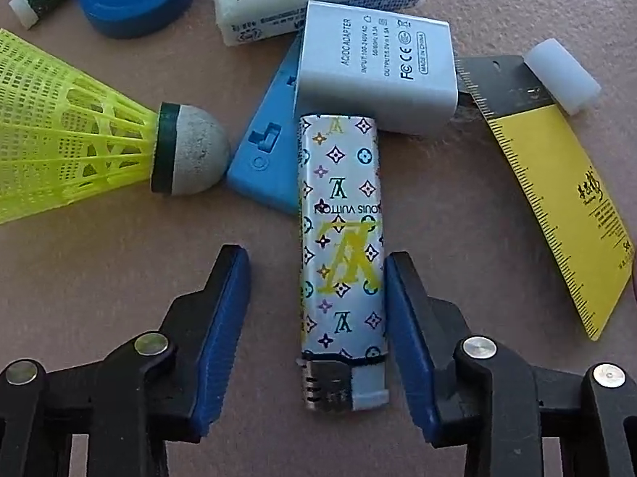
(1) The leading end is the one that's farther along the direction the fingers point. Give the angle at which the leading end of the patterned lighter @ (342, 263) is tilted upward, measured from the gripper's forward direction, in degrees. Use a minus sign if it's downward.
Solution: 54
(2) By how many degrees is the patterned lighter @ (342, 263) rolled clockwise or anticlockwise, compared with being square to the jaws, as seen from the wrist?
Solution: Anticlockwise by 1°.
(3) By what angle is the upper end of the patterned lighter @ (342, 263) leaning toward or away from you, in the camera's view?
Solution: Away from me by 6°.
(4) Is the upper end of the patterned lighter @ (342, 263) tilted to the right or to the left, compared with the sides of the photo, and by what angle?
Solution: To the left by 1°.
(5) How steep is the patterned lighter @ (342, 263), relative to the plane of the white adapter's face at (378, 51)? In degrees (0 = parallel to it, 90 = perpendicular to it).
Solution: 6°.
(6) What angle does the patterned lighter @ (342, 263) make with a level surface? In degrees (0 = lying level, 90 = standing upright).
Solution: 5°.
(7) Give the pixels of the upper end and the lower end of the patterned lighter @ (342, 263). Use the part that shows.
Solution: (338, 113) and (344, 411)
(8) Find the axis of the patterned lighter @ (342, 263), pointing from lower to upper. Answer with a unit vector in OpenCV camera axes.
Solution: x=-0.01, y=-0.99, z=0.15
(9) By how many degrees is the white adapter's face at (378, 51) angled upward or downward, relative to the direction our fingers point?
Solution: Upward by 42°.
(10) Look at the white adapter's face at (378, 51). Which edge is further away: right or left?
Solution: The right edge.
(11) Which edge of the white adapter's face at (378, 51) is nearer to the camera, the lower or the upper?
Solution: The lower edge.
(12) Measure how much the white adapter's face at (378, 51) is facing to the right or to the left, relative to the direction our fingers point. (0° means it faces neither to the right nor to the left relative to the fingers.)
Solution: To the right by 7°.
